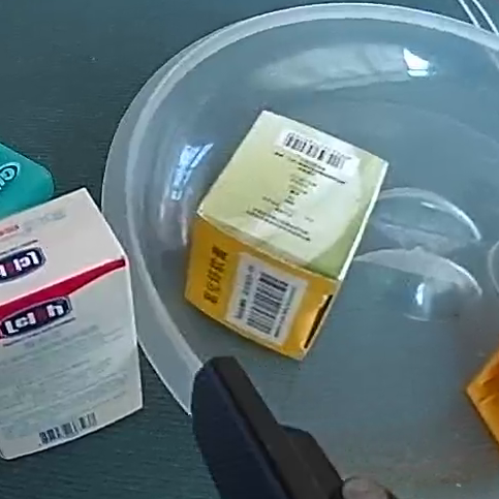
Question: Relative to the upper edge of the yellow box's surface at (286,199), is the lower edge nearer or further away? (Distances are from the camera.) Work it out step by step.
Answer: Normal (right, down, forward): [0.13, -0.59, -0.79]
Result: Nearer.

